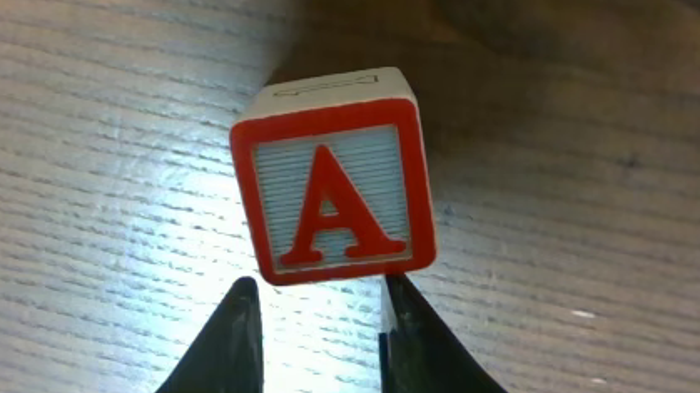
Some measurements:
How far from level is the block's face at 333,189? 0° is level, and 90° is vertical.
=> 2 deg
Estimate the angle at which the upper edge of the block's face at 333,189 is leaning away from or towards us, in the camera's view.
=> Towards us by 19 deg
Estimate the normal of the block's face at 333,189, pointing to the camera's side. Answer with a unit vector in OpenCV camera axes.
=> [-0.02, 0.33, -0.94]
